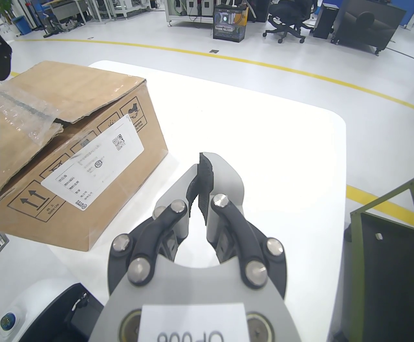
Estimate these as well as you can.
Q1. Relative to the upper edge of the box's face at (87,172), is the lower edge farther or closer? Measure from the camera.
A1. Farther

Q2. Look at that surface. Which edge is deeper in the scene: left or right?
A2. Right

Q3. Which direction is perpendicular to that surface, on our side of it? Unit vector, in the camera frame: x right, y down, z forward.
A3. [0.88, 0.37, -0.29]

